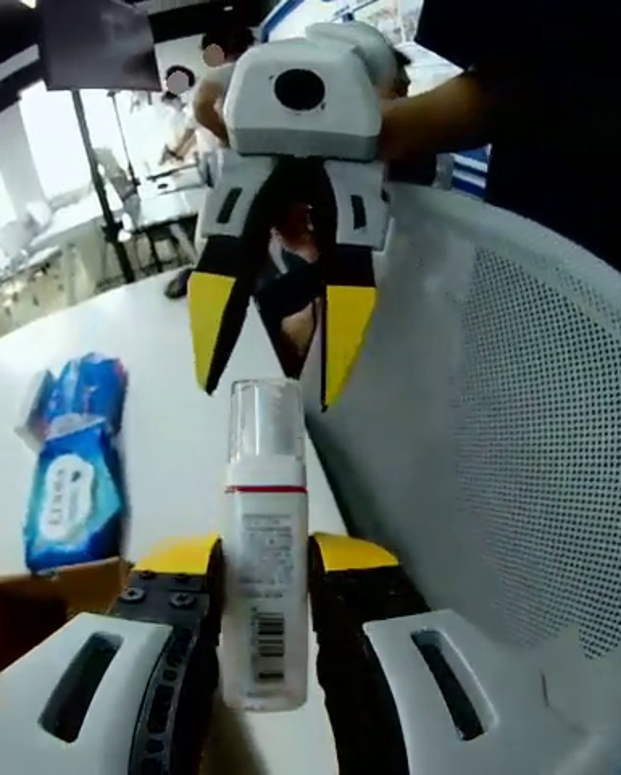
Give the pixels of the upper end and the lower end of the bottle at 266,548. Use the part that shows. 269,379 and 262,711
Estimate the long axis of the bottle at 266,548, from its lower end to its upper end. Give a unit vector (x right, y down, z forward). x=-0.04, y=-0.88, z=0.48
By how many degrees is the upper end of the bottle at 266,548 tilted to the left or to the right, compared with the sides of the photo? 1 degree right.
